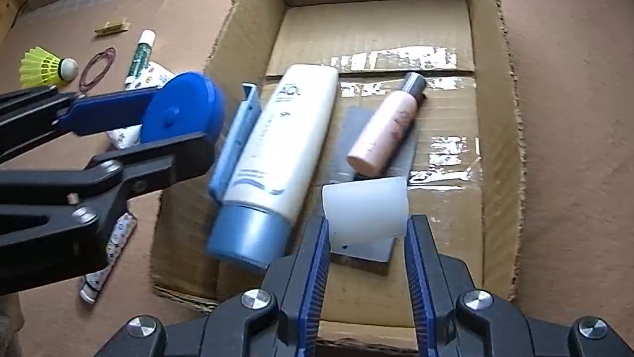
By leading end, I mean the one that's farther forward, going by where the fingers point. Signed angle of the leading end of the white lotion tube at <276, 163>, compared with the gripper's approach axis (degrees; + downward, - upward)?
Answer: -39
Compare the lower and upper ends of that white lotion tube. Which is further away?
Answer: Upper.
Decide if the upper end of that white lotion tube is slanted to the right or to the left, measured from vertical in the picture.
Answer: Right.
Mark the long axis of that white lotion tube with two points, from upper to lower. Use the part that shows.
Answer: <319, 61> and <237, 267>
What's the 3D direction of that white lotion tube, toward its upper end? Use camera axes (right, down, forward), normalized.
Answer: x=0.29, y=-0.85, z=0.43
